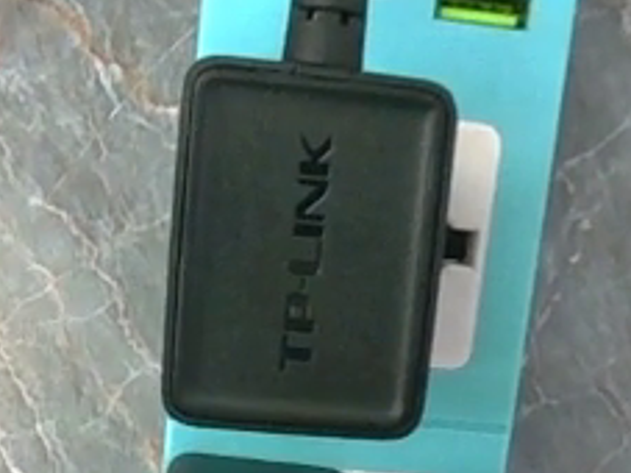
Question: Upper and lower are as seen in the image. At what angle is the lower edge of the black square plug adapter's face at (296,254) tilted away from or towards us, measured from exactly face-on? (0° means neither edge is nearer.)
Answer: 5° away

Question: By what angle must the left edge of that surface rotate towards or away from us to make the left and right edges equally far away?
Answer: turn it 5° away from us

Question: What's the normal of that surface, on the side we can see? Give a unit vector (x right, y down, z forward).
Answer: (0.10, 0.08, -0.99)

